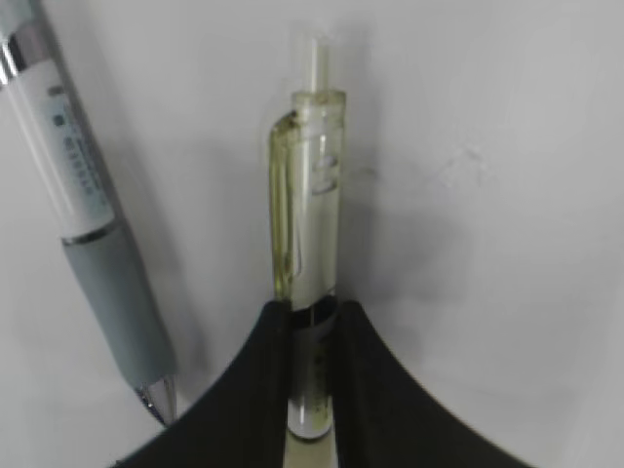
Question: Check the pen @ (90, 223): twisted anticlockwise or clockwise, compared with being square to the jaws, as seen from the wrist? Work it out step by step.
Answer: Ends: upper (0, 0); lower (171, 422)
Axis, lower to upper (right, down, forward): x=-0.23, y=-0.91, z=-0.34
Fingers: x=-0.02, y=-0.45, z=0.89
Result: Anticlockwise

